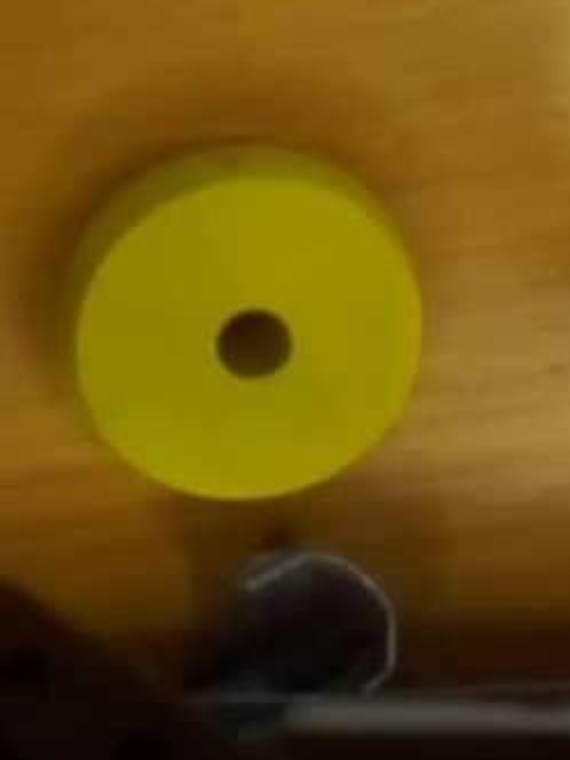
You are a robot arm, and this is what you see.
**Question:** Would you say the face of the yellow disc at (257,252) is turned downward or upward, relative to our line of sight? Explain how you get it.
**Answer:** Normal (right, down, forward): [0.23, 0.39, -0.89]
Result: Down

